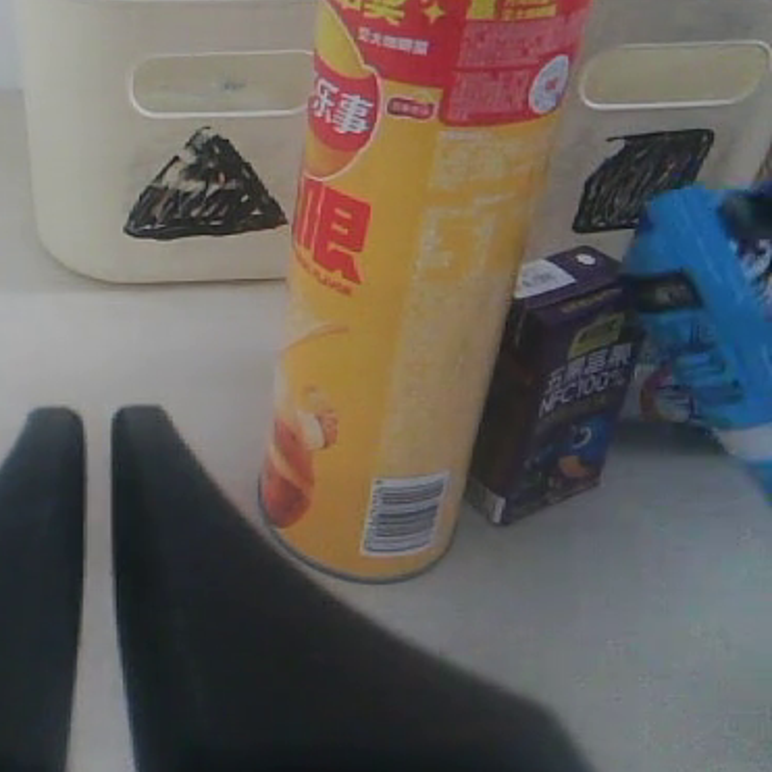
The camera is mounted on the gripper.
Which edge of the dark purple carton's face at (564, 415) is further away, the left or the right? right
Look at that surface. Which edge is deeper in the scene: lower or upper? lower
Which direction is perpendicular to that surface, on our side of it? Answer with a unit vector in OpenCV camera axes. (0.49, 0.63, -0.60)
